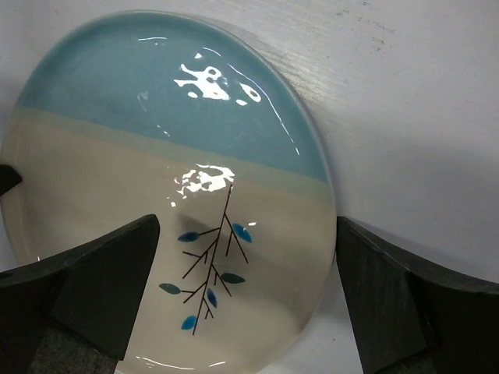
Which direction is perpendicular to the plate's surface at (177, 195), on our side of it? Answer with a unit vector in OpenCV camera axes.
[-0.29, 0.18, -0.94]
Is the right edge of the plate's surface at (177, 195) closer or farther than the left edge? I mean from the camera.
closer
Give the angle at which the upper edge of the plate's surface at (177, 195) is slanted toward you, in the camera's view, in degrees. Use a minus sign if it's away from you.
13
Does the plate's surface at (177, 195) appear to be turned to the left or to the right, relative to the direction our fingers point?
left
